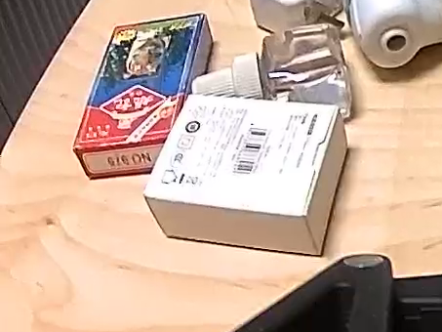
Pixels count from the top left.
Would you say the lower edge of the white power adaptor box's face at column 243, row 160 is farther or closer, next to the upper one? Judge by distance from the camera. closer
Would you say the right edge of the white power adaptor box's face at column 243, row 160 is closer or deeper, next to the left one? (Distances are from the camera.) closer
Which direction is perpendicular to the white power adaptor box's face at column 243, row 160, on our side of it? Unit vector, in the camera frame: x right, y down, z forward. [-0.30, -0.67, -0.68]
